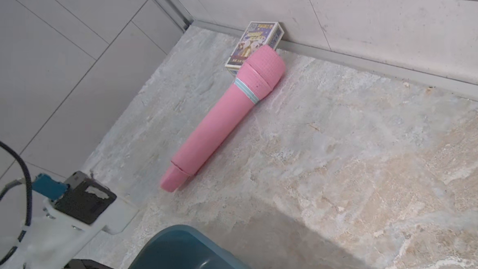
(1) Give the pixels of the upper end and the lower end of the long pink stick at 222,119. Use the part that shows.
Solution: 277,53 and 164,189
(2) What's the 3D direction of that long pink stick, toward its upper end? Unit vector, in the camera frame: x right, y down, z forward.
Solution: x=0.64, y=-0.76, z=-0.09
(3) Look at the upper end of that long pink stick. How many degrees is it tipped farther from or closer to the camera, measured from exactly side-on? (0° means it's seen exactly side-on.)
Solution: Closer to the camera by 6°.
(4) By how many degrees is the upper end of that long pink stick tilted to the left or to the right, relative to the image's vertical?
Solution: To the right by 40°.
